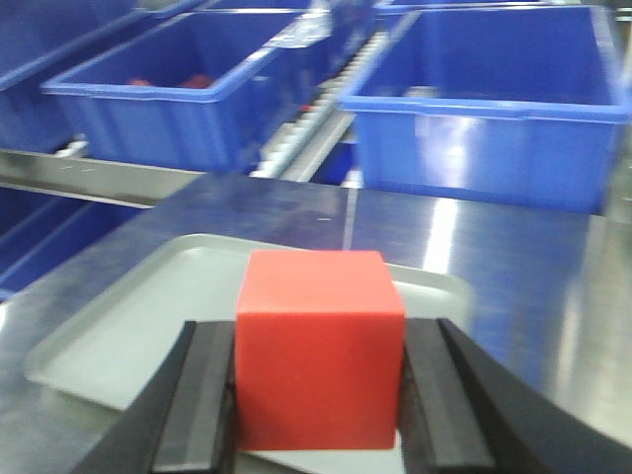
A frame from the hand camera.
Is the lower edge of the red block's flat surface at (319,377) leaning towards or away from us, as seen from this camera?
Away.
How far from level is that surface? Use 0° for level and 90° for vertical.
87°.
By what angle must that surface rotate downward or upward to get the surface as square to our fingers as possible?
Turn it up by 4°.
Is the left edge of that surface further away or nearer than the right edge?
Nearer.
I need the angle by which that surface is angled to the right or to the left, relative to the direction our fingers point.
Right by 7°.
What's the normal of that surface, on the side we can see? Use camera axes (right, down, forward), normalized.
x=0.13, y=0.45, z=-0.89
